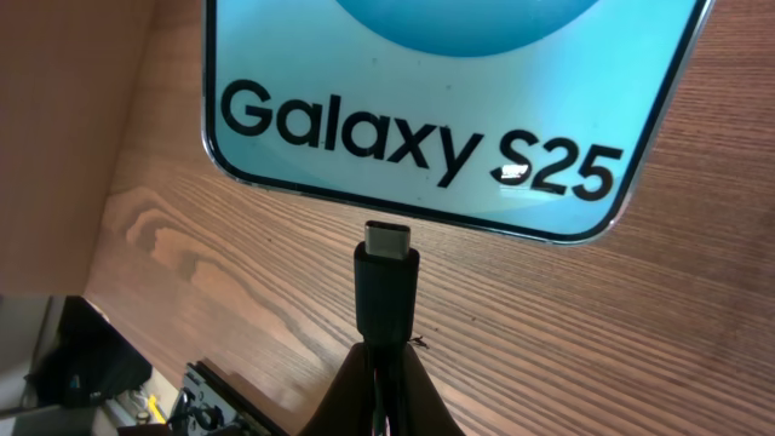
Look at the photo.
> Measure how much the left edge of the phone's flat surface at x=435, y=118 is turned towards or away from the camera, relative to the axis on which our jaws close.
6° away from the camera
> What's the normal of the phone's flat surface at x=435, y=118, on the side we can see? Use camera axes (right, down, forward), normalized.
(-0.10, 0.26, -0.96)
